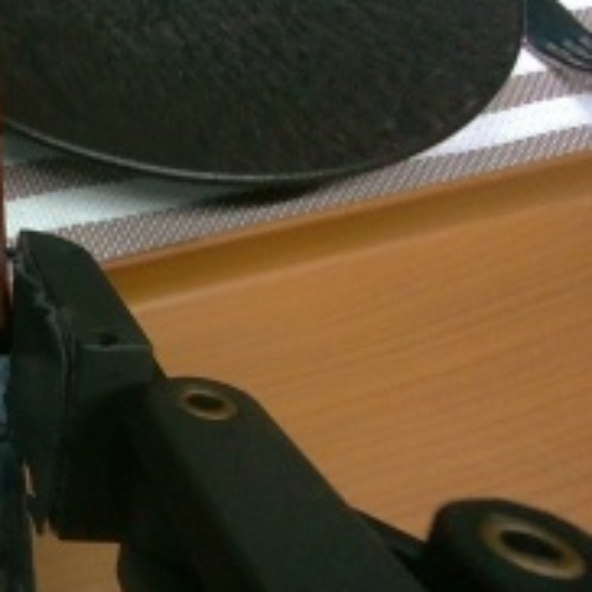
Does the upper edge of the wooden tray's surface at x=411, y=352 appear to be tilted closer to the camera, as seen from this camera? no
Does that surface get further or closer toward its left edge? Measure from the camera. closer
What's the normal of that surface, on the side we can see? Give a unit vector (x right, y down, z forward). x=0.46, y=-0.46, z=-0.76
